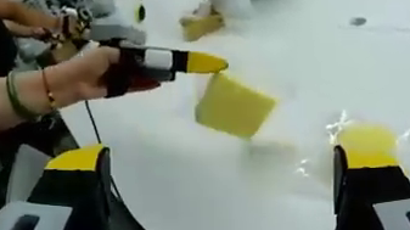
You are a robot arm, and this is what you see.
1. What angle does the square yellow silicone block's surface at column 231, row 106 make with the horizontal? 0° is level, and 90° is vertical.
68 deg.
